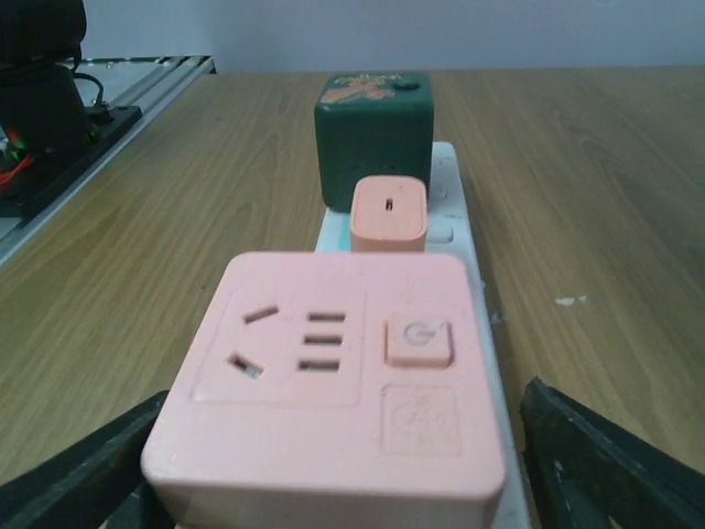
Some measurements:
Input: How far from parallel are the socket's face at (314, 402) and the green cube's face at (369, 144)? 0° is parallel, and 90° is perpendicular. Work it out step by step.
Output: Normal (right, down, forward): (-0.04, -0.77, -0.64)
Other normal: (-0.06, 0.62, -0.78)
Result: 88°
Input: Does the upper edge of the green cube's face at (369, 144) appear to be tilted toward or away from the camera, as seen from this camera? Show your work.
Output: Normal (right, down, forward): (-0.06, 0.62, -0.78)
Result: toward the camera
